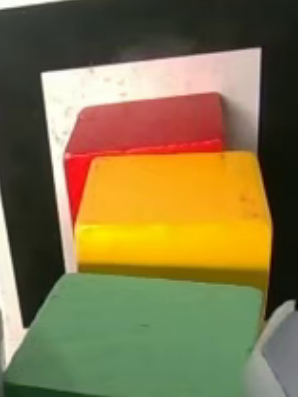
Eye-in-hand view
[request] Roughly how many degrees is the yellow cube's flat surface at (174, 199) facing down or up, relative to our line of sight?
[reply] up by 66 deg
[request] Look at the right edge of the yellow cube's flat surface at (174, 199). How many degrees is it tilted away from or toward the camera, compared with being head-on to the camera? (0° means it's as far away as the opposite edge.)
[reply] toward by 1 deg
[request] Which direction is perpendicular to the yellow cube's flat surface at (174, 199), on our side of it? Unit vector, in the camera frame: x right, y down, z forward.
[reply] [-0.02, -0.92, -0.40]
